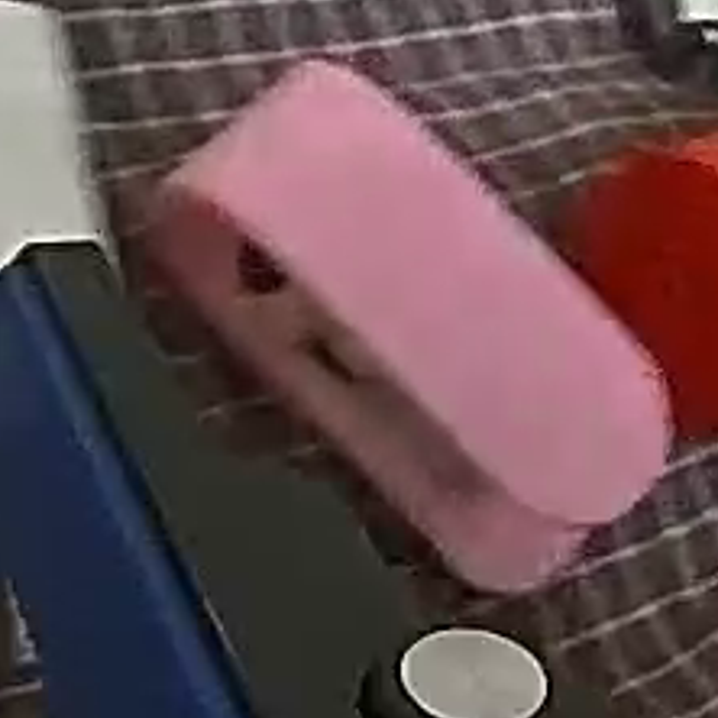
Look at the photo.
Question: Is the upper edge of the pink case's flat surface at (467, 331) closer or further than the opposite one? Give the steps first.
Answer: Normal (right, down, forward): x=0.31, y=-0.30, z=-0.90
Result: further

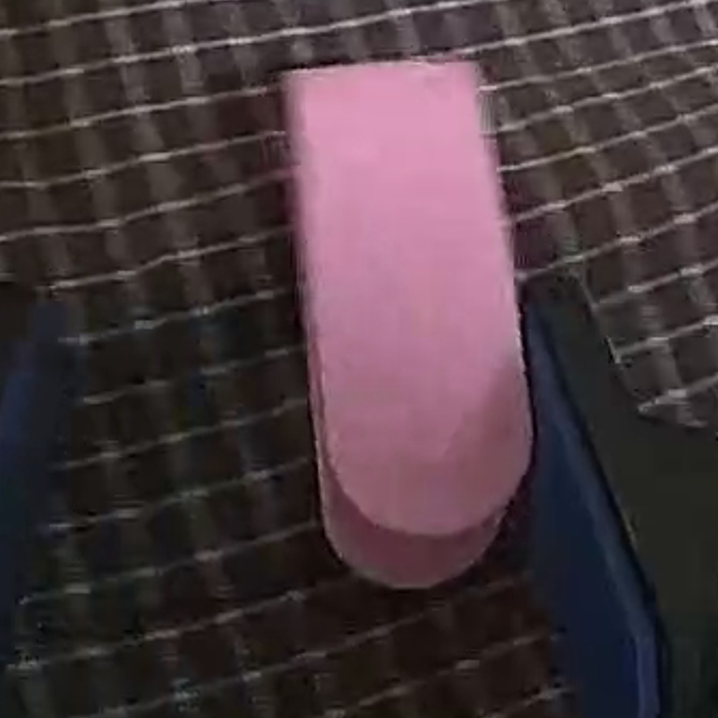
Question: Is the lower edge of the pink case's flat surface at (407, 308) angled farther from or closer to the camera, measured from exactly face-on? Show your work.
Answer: Normal (right, down, forward): x=0.03, y=-0.16, z=-0.99
Result: closer to the camera

